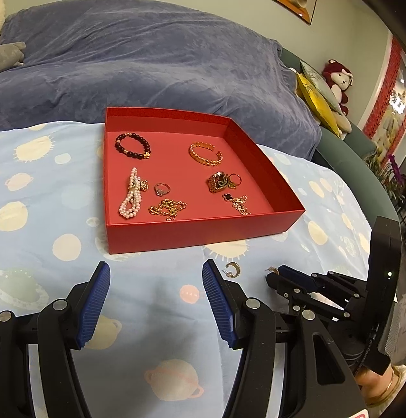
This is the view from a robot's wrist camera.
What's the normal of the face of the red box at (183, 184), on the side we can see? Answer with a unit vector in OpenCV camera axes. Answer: (0.33, -0.62, -0.71)
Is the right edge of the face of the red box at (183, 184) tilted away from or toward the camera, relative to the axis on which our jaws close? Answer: Away.
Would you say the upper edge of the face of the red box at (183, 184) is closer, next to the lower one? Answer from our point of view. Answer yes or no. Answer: No.
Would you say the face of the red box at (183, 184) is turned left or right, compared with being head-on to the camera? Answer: Right.
